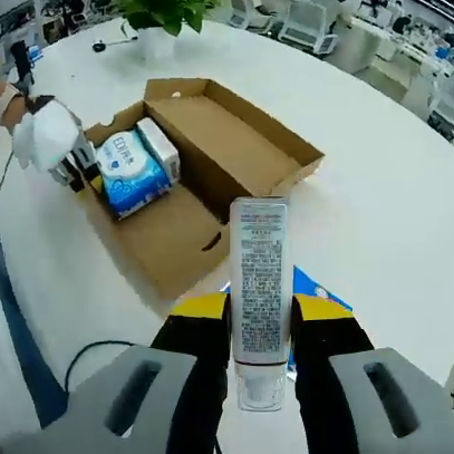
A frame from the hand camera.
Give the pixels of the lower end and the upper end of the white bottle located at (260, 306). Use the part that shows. (262, 411) and (257, 197)
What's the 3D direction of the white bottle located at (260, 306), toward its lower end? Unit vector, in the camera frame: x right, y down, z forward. x=0.02, y=1.00, z=0.02
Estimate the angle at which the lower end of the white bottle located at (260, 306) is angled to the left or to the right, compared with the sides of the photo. Right by 1°.
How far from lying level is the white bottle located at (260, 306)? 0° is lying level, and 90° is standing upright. 29°.
